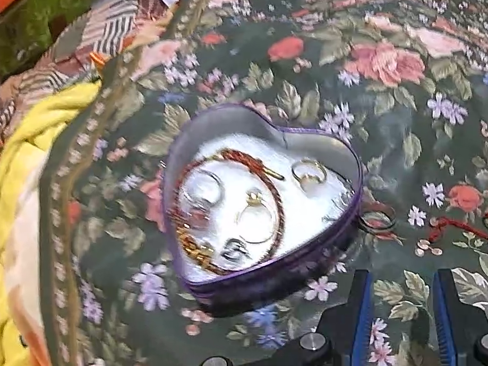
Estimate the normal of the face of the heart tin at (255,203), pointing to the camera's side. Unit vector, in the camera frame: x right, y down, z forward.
x=-0.16, y=-0.56, z=-0.81

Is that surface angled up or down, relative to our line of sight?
Up.

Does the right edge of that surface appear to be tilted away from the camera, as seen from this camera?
Nope.

